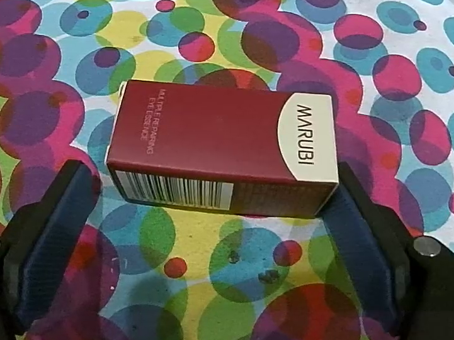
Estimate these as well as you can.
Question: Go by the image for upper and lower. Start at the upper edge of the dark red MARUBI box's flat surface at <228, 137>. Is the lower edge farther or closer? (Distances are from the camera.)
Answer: Closer

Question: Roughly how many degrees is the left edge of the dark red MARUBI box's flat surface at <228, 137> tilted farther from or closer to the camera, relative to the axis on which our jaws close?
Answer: 1 deg farther

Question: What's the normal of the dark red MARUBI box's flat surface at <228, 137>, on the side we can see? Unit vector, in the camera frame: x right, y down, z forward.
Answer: [0.04, -0.38, -0.92]

